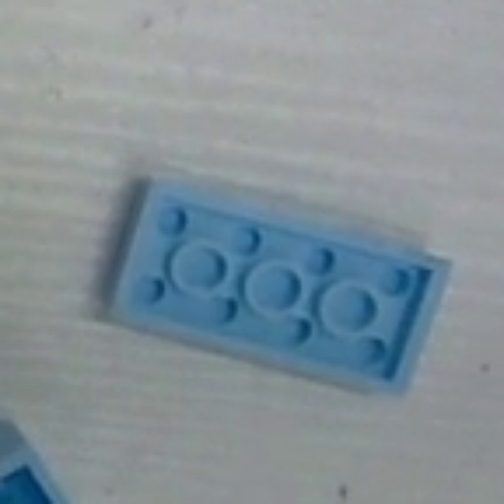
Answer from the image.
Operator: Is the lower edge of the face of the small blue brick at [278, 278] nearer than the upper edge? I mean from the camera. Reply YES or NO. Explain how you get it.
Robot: Normal (right, down, forward): (0.31, 0.22, -0.93)
Result: NO
